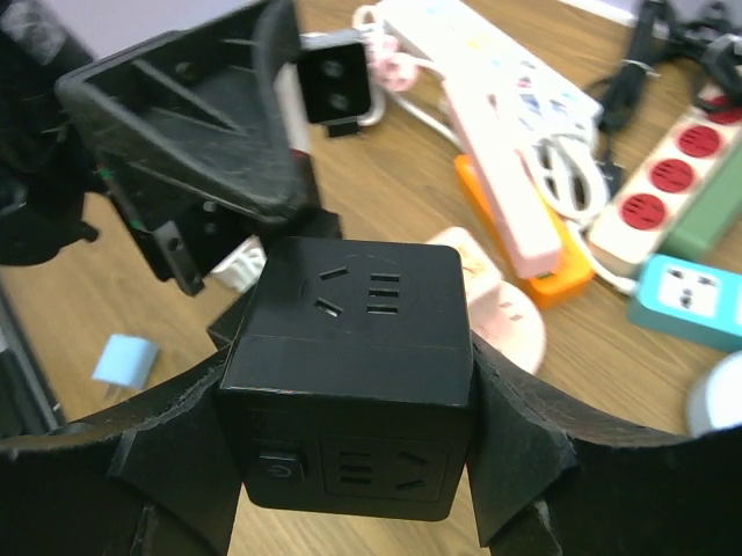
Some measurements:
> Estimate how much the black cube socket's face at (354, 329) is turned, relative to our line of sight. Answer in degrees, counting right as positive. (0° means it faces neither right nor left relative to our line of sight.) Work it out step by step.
Normal (right, down, forward): [0.00, -0.73, -0.68]
Result: -2
